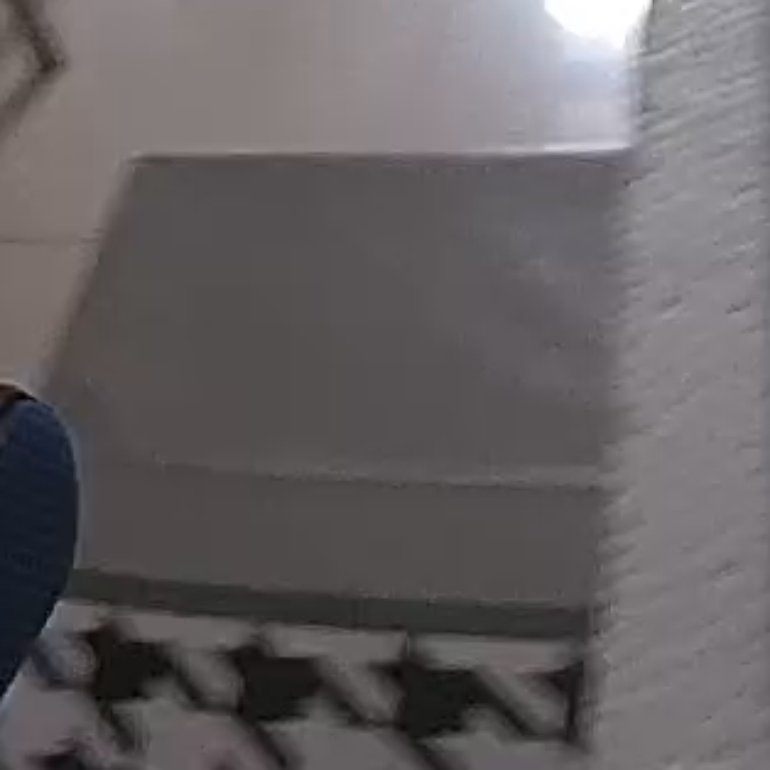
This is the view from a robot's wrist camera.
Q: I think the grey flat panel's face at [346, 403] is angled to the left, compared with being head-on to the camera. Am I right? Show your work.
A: Normal (right, down, forward): x=-0.19, y=-0.65, z=-0.73
Result: Yes
